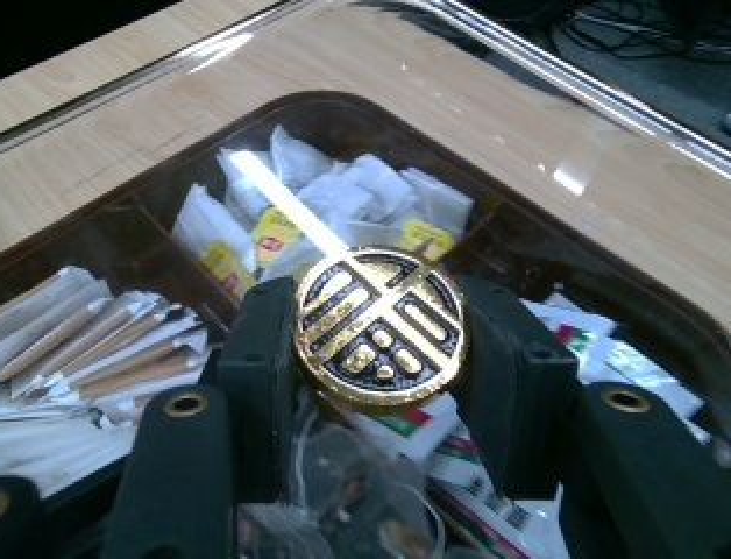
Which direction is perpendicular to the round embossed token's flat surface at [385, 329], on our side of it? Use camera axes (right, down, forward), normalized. [-0.01, -0.53, -0.85]
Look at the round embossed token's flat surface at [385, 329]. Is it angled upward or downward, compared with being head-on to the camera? up
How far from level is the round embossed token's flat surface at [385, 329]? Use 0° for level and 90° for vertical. 4°
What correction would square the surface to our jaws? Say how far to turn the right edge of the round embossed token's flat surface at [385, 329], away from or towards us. turn it 4° away from us
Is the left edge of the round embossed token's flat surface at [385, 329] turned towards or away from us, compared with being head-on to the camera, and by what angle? 2° towards
